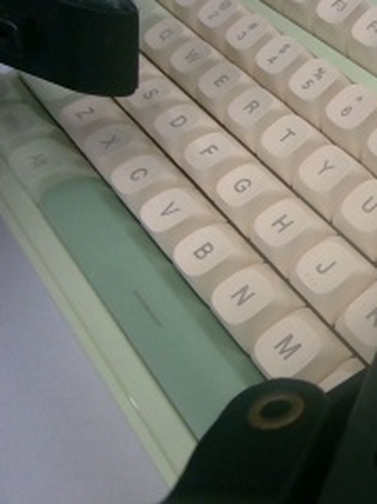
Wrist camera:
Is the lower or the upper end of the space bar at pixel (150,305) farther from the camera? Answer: upper
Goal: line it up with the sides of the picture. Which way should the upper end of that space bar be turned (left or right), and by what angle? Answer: turn it right by 38°
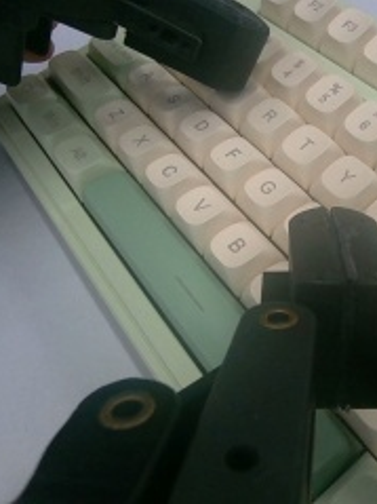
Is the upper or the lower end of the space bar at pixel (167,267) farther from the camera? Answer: upper
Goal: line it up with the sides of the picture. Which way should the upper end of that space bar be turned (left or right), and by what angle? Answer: turn it right by 37°
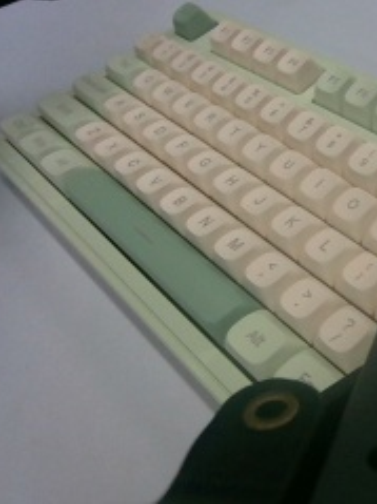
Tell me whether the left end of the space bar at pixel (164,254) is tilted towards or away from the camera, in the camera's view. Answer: away
